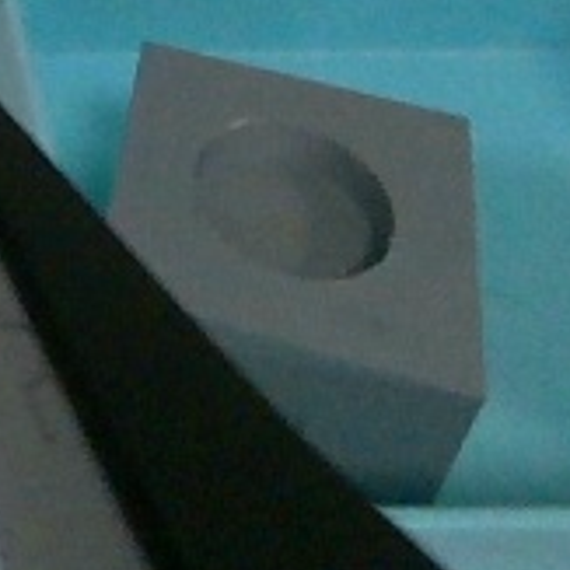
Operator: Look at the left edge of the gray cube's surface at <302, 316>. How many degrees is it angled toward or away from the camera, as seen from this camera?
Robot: Toward by 17 deg.
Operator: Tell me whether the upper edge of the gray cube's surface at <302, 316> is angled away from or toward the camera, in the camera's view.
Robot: Away.
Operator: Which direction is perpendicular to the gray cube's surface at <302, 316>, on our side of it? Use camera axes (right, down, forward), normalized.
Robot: x=0.23, y=-0.60, z=-0.77
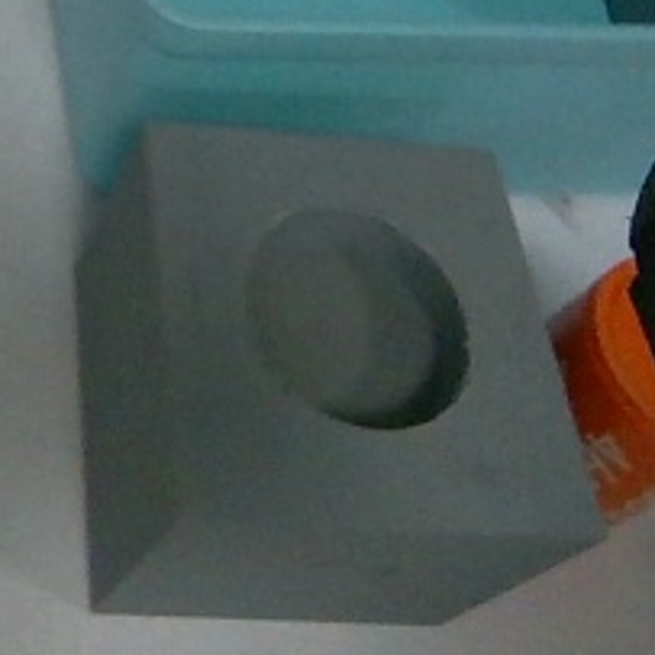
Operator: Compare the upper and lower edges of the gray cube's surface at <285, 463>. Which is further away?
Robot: Upper.
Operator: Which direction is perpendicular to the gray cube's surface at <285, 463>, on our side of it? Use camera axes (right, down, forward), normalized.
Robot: x=0.37, y=-0.39, z=-0.84
